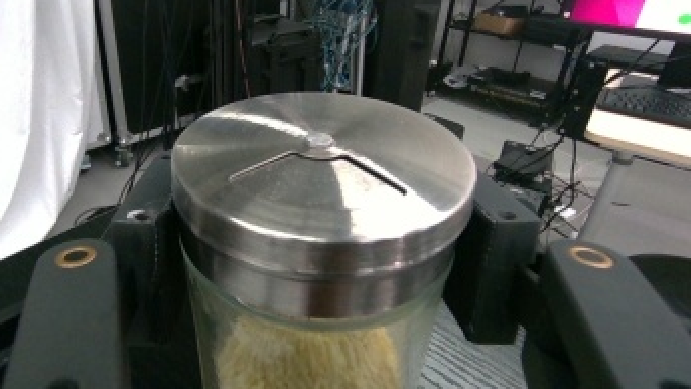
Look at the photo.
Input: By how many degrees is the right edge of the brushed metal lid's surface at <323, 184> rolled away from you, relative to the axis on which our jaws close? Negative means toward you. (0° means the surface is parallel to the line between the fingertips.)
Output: 0
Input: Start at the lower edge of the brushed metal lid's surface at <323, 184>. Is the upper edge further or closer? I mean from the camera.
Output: Further.
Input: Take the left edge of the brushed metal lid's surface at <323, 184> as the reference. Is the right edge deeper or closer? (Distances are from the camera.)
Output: Deeper.
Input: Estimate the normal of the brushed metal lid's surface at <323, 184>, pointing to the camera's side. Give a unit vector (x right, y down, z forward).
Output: x=0.11, y=-0.79, z=-0.60
